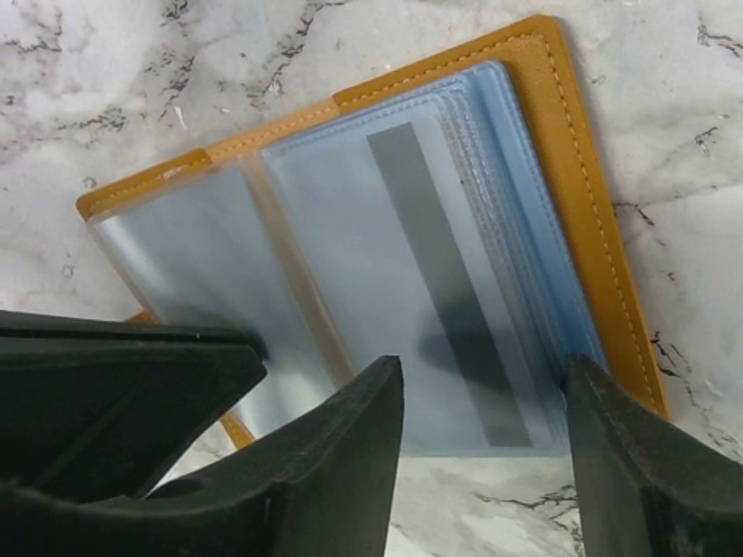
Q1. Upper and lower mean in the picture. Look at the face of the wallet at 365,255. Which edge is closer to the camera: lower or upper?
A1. upper

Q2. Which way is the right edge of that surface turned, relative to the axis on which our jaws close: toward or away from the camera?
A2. toward

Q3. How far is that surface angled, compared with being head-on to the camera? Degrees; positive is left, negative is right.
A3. 38

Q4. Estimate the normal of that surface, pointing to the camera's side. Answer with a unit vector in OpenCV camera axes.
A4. [-0.56, 0.41, -0.72]

